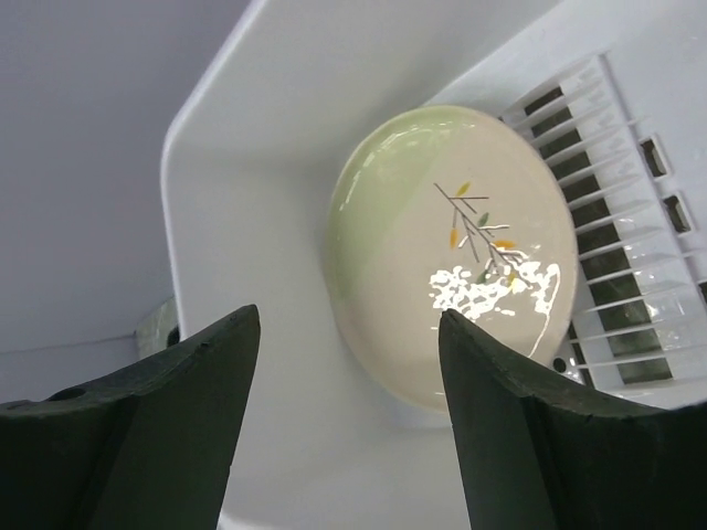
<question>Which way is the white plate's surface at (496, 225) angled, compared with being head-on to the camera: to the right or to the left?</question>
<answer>left</answer>
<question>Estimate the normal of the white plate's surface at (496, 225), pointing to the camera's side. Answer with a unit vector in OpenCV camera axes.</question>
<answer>[-0.70, 0.15, -0.70]</answer>
